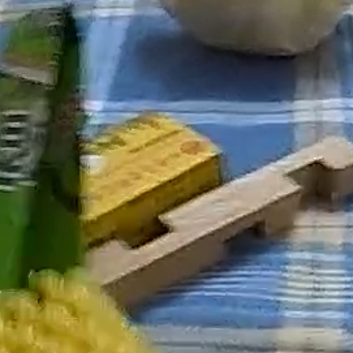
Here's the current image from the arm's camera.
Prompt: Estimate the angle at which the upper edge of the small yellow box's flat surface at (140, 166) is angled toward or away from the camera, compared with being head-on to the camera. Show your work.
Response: Normal (right, down, forward): x=-0.03, y=-0.77, z=-0.64
Result: away by 51 degrees

